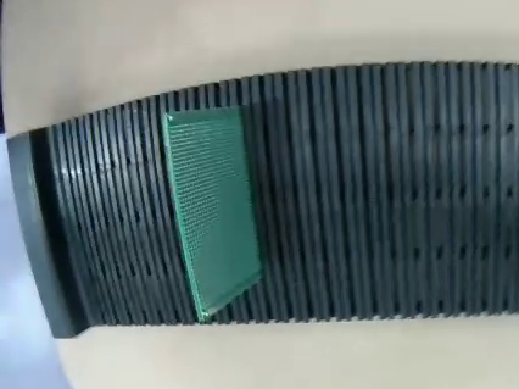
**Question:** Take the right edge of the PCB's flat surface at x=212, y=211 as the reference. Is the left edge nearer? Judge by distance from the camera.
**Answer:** Yep

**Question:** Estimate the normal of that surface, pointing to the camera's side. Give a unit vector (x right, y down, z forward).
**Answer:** (0.86, -0.04, -0.51)

